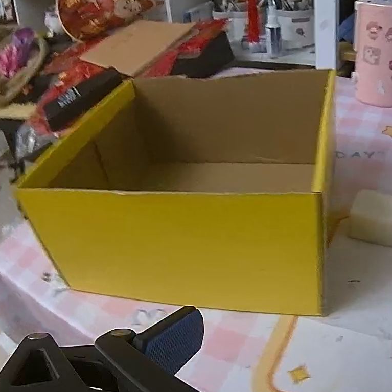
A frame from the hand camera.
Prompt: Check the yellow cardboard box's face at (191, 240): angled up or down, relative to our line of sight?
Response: Down.

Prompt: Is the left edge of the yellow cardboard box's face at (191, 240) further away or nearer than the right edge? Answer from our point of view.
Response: Further away.

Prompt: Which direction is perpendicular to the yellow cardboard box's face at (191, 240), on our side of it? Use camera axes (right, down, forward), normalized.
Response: (-0.31, 0.62, -0.73)

